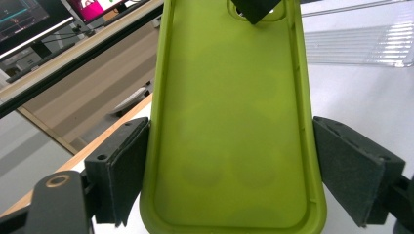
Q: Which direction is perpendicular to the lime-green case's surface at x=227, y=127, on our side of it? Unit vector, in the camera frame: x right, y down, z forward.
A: (-0.03, -0.29, -0.96)
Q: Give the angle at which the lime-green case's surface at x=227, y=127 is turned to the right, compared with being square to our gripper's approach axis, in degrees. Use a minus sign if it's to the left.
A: -2
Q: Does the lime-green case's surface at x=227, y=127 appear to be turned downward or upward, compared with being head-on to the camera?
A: Upward.
